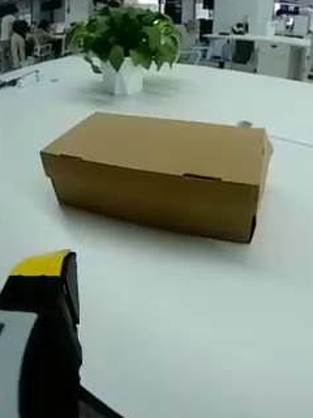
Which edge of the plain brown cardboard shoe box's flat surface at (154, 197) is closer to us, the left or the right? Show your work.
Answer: Normal (right, down, forward): (-0.36, 0.65, -0.67)
Result: right
